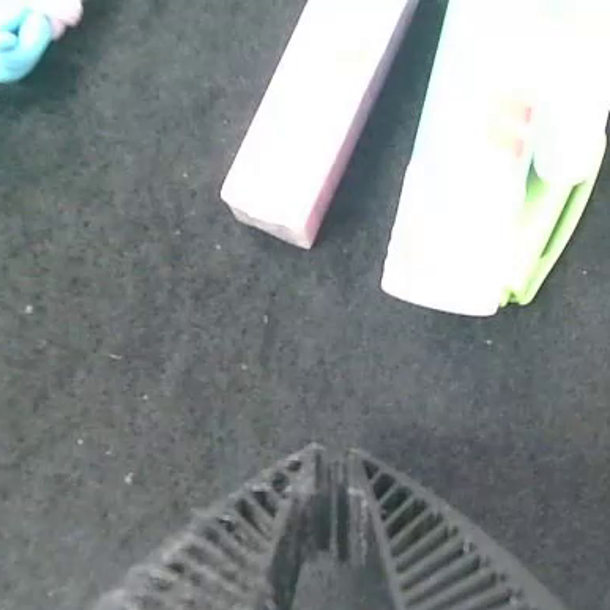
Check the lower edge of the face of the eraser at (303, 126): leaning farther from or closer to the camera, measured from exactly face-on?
closer
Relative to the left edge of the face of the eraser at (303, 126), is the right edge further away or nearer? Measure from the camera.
nearer
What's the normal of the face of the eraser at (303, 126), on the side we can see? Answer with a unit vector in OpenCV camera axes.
x=-0.16, y=-0.15, z=-0.98
